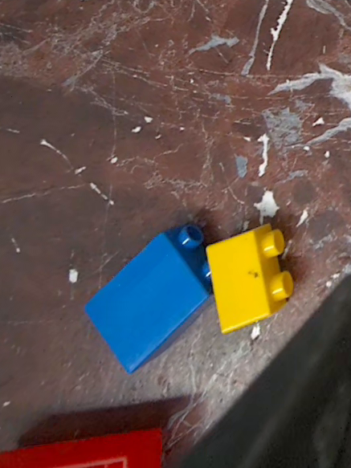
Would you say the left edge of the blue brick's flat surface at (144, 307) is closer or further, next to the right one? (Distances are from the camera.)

further

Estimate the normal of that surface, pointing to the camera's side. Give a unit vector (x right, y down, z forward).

x=-0.53, y=0.12, z=-0.84

